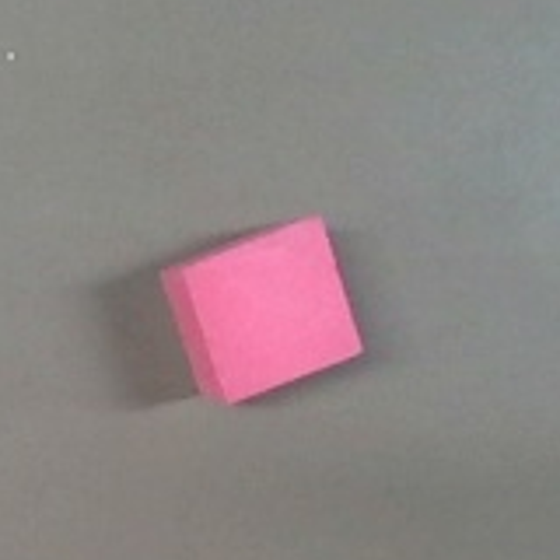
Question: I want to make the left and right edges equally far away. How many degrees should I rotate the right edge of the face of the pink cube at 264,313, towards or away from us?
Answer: turn it 11° towards us

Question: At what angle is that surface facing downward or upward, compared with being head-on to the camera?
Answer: 0°

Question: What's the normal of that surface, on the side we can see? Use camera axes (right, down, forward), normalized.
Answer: [0.20, -0.01, -0.98]

